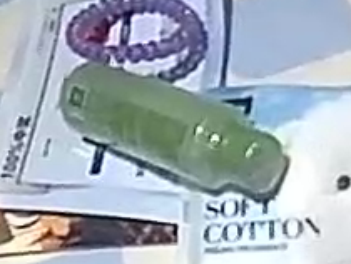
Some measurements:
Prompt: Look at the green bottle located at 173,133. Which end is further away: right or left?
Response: Left

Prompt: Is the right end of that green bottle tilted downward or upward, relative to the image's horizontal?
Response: Down

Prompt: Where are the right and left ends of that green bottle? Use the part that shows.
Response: 285,179 and 59,91

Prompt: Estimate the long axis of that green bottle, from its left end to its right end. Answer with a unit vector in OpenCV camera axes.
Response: (0.78, 0.28, -0.56)

